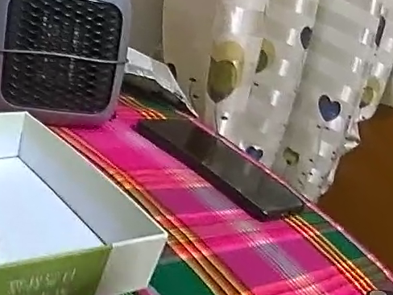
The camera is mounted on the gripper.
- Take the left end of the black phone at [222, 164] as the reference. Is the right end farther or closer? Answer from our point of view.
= closer
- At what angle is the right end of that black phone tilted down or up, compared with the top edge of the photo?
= down by 35°
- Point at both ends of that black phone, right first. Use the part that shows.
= [297, 220] and [143, 113]
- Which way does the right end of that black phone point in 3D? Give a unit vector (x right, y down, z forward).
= [0.72, 0.45, -0.53]
